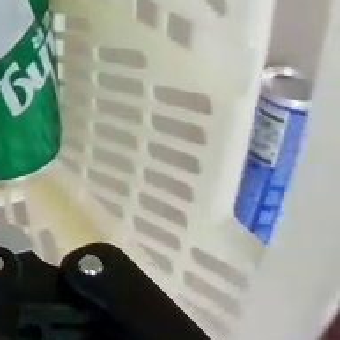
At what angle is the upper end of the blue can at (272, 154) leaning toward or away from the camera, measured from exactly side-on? 31 deg toward
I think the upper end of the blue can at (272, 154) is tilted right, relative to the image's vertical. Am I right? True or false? true
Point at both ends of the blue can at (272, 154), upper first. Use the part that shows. (291, 68) and (247, 238)
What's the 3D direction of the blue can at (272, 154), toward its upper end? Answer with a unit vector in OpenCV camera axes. [0.15, -0.82, -0.55]
